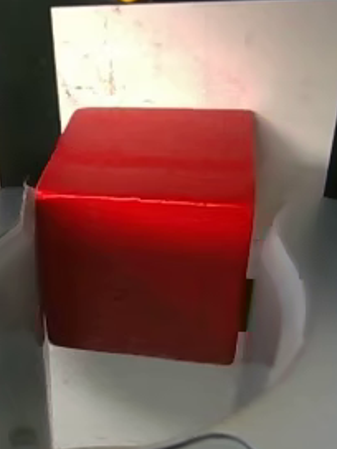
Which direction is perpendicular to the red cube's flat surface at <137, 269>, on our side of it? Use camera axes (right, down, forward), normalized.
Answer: (-0.09, 0.48, -0.88)
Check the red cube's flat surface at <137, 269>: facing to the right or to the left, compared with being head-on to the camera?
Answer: To the left.
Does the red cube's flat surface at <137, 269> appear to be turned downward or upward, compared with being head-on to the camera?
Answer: Downward.
